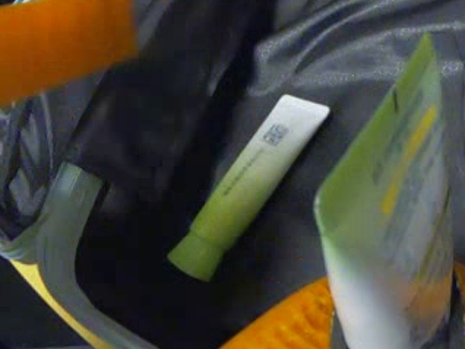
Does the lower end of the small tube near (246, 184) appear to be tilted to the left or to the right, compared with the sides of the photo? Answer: Left.
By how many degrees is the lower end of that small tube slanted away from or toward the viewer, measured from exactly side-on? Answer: Toward by 2°.
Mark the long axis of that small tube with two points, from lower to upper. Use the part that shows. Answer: (186, 273) and (309, 96)
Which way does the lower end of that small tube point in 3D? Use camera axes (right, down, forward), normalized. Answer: x=-0.54, y=0.84, z=-0.03
